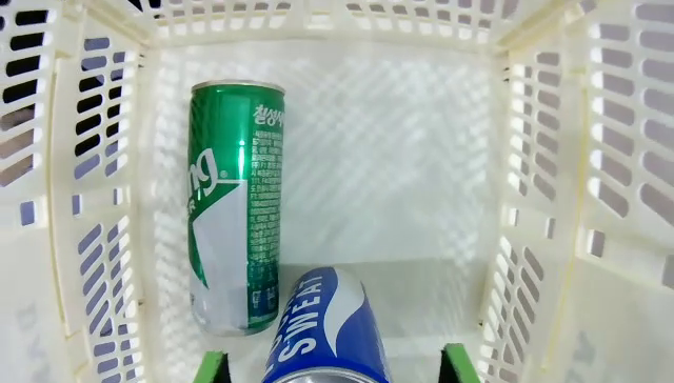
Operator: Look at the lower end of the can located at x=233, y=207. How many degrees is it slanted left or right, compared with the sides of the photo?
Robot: 0°
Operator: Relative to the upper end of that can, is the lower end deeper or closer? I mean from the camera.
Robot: deeper
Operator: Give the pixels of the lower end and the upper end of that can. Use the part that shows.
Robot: x=236, y=333 and x=238, y=81
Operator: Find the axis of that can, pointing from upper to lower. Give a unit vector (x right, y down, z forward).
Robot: (-0.06, 0.99, 0.13)
